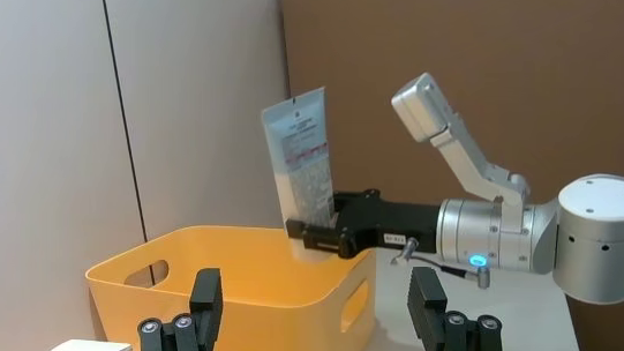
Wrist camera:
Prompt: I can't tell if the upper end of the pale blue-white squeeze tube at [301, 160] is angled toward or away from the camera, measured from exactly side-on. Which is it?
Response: Toward the camera.

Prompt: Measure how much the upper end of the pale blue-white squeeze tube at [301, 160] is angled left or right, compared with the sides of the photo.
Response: Left by 7 deg.

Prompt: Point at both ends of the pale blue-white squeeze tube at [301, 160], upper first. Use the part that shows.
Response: [293, 91] and [309, 229]

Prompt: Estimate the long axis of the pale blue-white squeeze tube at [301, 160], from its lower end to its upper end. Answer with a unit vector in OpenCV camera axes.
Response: (-0.10, -0.95, -0.31)

